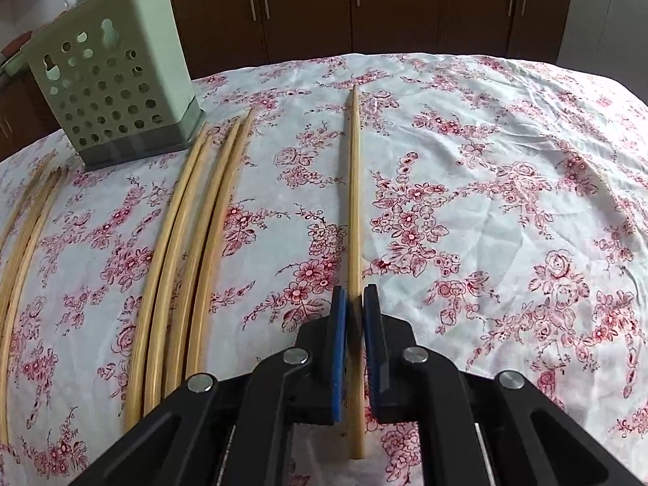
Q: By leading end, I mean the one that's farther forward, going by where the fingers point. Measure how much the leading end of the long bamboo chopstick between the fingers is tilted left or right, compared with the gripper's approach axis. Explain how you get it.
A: Ends: upper 354,85; lower 355,459
Axis, lower to upper (right, down, forward): (0.06, -0.81, 0.58)
Fingers: (0.09, -0.33, 0.94)
Result: 0°
